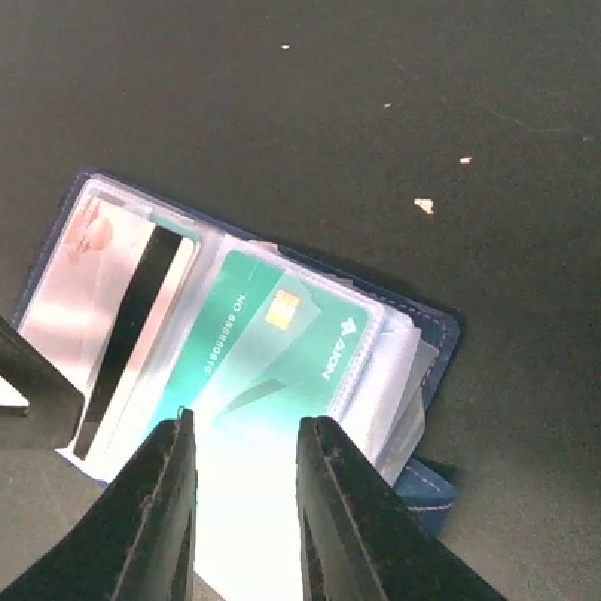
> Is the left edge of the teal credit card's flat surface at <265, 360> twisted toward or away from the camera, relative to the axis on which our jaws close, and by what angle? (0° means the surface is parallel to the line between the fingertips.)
Away from the camera by 27°.
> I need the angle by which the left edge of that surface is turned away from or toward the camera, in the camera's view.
Away from the camera by 25°.
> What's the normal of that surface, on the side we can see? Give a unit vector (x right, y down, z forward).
[-0.37, -0.15, -0.91]
